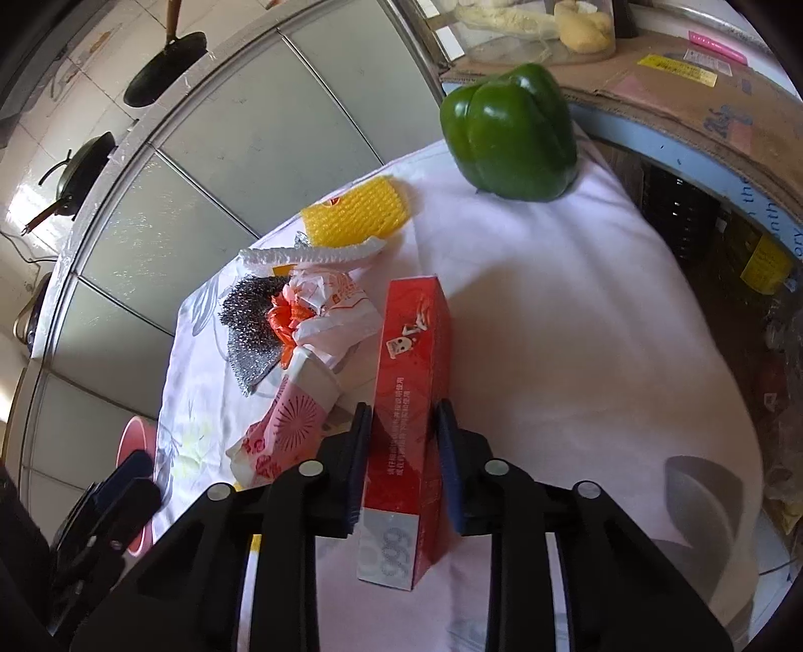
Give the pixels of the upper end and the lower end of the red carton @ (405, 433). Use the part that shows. (418, 275) and (390, 588)
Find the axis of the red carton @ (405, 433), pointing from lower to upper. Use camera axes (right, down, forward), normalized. (0.09, -0.93, 0.36)
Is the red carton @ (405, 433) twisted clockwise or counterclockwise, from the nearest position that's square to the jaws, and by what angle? Clockwise by 6 deg
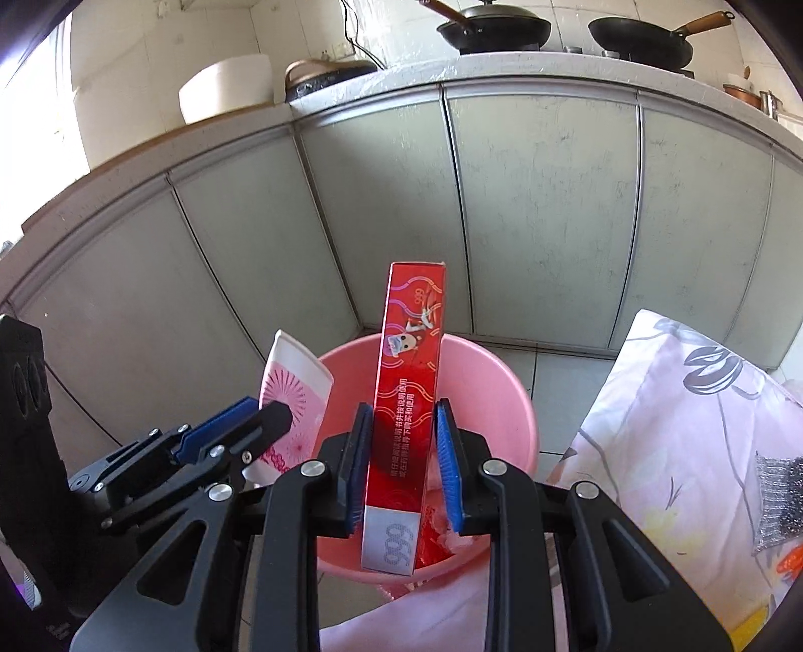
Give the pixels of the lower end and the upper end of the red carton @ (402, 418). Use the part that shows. (385, 572) and (417, 260)
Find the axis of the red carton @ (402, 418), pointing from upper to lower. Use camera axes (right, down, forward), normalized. (-0.10, 0.96, -0.24)
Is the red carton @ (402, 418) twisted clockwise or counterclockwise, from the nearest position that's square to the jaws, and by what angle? Clockwise by 6 deg
